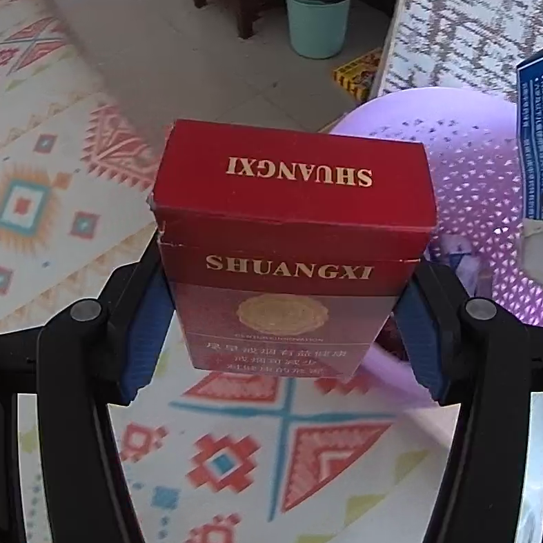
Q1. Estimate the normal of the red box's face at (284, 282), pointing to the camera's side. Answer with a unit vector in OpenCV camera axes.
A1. (-0.06, 0.85, -0.52)

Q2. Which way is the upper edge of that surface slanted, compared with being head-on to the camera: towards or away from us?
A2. Towards.

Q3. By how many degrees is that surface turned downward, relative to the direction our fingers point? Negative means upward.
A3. 22

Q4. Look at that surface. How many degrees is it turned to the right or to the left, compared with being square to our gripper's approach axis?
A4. Left by 3 deg.

